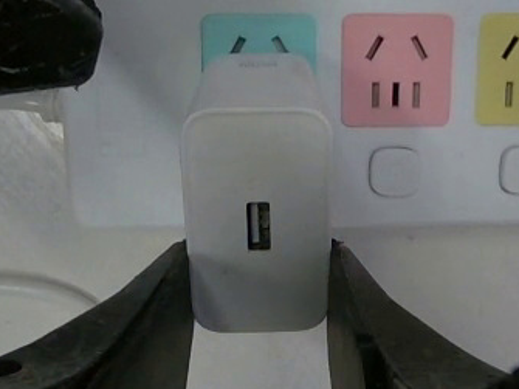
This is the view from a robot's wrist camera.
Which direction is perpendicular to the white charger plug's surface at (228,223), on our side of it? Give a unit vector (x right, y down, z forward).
(-0.02, 0.26, -0.96)
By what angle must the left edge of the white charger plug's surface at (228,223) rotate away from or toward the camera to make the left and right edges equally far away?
Turn it toward the camera by 4°
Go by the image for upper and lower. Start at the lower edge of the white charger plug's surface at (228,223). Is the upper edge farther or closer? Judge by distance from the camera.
Closer
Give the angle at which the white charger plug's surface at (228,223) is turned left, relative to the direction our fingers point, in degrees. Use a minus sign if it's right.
-2
